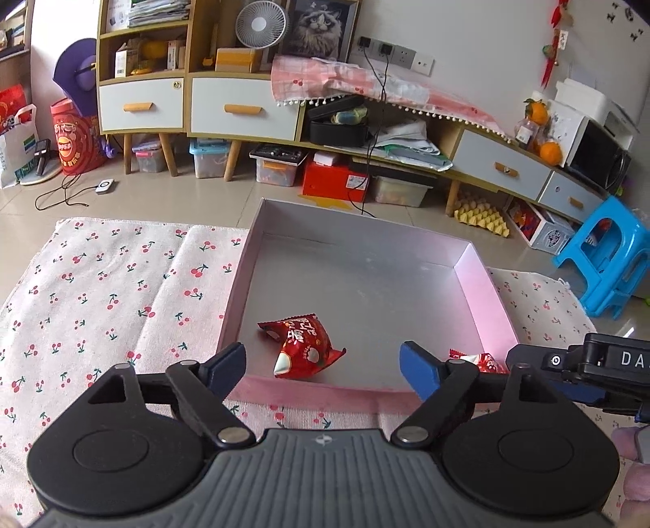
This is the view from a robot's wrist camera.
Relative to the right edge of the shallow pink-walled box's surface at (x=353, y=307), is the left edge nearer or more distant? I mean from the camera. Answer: Nearer.
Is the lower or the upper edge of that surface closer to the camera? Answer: The lower edge.
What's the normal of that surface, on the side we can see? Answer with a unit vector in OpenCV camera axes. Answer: (0.22, -0.71, -0.67)
